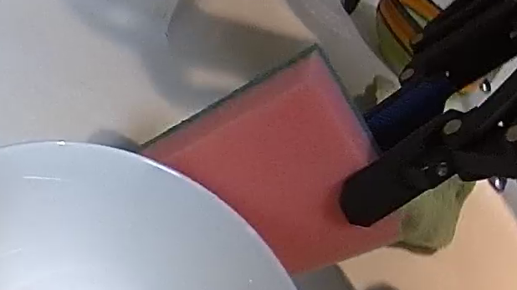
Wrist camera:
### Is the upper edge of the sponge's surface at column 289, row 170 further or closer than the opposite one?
closer

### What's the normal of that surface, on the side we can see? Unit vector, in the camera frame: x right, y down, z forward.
[-0.02, 0.42, -0.91]

